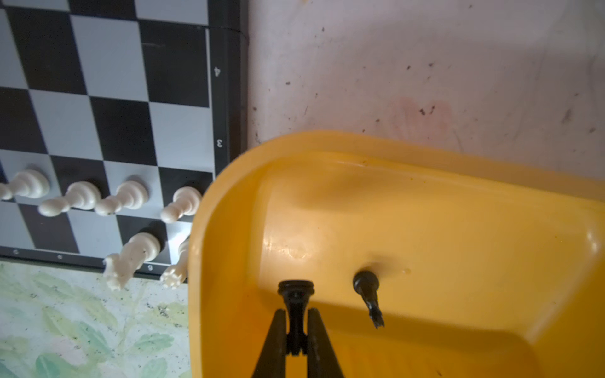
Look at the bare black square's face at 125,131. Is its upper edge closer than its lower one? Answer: Yes.
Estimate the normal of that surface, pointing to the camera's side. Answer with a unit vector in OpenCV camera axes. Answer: [-0.02, 0.31, -0.95]
